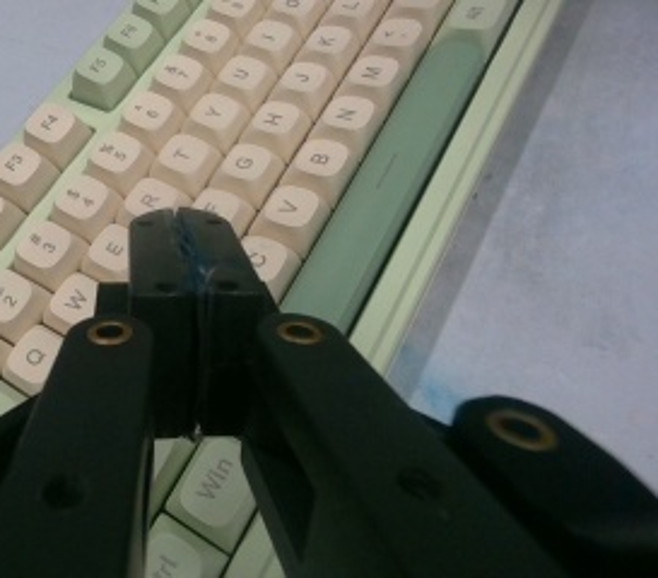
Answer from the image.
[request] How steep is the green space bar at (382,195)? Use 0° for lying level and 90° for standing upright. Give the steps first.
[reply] Ends: upper (467,40); lower (311,324)
Axis, lower to upper (right, down, forward): x=0.41, y=-0.79, z=0.46
Up: x=0.06, y=-0.48, z=-0.88
Result: 0 degrees
